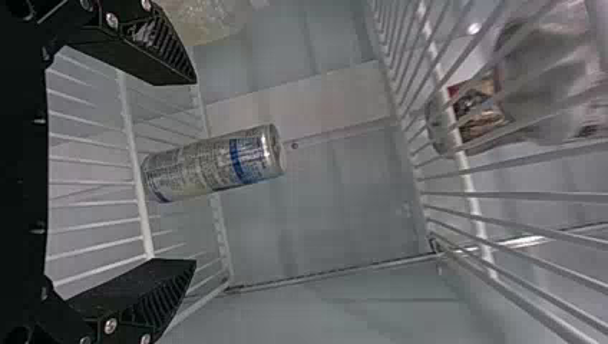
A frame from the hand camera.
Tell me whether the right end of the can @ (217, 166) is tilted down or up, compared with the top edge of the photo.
up

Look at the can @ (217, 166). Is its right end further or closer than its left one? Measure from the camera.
closer

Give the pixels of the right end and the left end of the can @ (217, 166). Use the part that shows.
(282, 148) and (144, 185)

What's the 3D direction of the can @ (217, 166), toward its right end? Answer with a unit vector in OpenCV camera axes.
(0.96, -0.24, -0.15)

